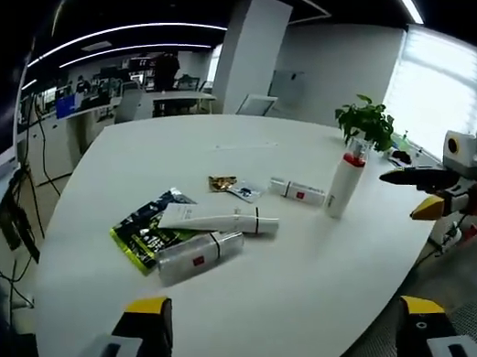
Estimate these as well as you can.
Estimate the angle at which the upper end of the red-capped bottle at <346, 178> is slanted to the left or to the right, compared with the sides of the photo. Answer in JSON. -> {"direction": "right", "degrees": 22}
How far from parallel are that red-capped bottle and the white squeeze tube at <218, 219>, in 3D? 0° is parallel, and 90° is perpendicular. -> 85 deg
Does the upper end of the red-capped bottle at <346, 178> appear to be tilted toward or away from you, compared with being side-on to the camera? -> toward
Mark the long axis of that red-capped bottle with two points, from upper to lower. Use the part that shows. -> <361, 140> and <330, 216>
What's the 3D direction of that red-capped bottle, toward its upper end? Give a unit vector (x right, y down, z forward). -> x=0.14, y=-0.90, z=-0.42
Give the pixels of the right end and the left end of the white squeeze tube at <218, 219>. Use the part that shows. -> <278, 223> and <159, 214>
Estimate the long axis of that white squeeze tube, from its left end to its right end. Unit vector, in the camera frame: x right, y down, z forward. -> x=1.00, y=0.08, z=-0.06
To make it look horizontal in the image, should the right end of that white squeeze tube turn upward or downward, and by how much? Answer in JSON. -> {"turn": "up", "degrees": 4}
